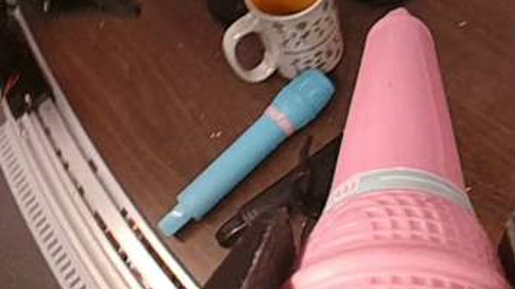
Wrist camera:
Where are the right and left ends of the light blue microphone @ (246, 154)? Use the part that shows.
(328, 76) and (163, 232)
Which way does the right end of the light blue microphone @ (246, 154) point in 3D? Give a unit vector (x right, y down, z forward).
x=0.72, y=-0.69, z=0.02
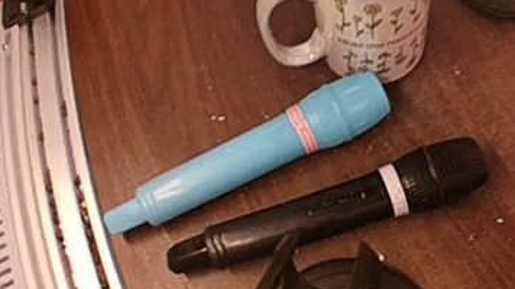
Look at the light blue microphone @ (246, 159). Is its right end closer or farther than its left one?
Closer
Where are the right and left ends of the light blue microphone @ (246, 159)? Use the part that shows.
(384, 90) and (108, 228)
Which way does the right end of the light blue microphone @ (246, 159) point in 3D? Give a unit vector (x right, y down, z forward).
x=0.89, y=-0.44, z=-0.12
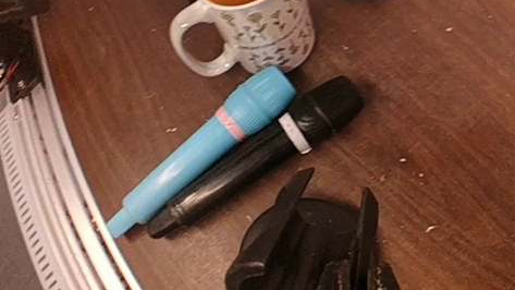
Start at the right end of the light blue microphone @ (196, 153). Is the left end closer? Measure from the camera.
No
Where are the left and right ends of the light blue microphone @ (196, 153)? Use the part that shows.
(110, 233) and (286, 76)
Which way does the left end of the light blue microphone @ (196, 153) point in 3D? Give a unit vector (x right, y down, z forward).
x=-0.75, y=0.65, z=0.12
